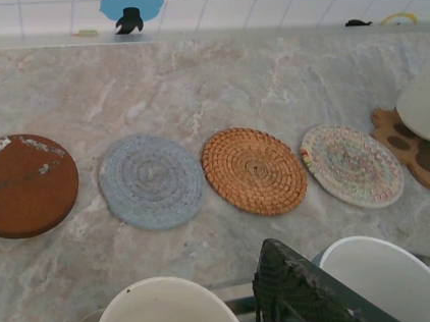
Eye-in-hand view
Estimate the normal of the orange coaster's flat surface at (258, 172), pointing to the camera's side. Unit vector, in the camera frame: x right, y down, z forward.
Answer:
[0.28, -0.59, -0.76]
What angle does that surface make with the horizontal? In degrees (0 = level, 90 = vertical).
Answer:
1°
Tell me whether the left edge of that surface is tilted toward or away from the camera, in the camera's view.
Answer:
toward
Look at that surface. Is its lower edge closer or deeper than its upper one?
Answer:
closer
